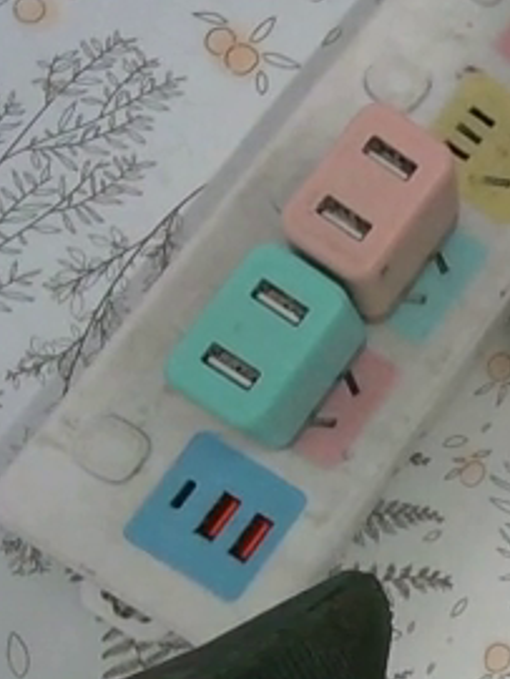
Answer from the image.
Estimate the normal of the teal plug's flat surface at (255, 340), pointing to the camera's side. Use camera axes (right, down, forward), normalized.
x=-0.17, y=-0.20, z=-0.96

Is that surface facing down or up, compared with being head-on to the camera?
up

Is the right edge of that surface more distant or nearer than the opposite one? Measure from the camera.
nearer

